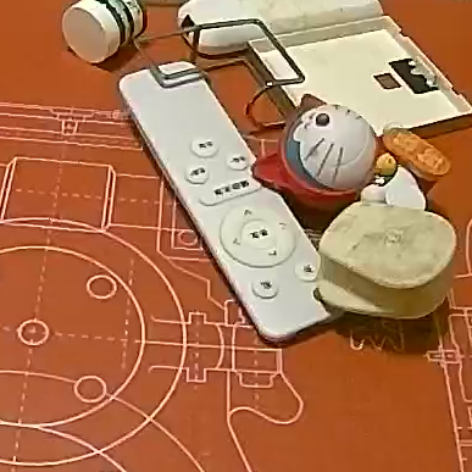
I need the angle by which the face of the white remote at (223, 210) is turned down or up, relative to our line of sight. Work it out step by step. Normal (right, down, forward): [0.11, -0.56, -0.82]
Result: 36 deg up
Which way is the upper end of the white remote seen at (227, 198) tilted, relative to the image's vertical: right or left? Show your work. Ends: upper (149, 61); lower (306, 334)
Result: left
